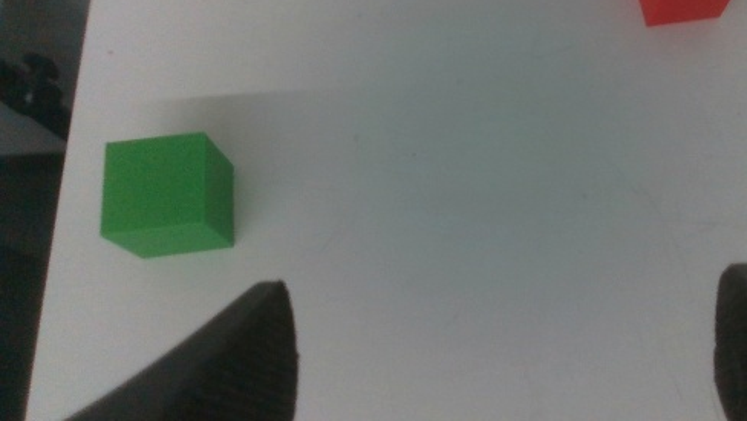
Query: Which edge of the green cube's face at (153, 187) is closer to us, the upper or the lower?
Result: The lower edge.
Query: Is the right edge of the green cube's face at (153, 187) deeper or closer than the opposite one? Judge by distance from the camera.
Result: Closer.
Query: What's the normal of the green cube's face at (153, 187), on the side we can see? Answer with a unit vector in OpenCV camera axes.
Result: [-0.09, -0.25, -0.96]
